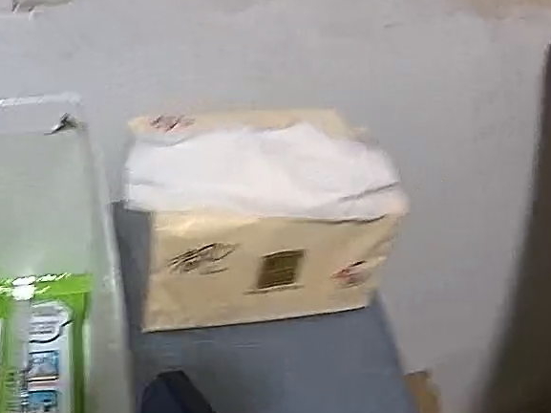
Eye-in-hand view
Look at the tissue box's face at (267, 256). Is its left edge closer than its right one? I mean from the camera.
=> yes
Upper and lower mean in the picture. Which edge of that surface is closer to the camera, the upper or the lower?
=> upper
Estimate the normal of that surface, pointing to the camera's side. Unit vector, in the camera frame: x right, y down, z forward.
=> (0.30, 0.64, -0.71)
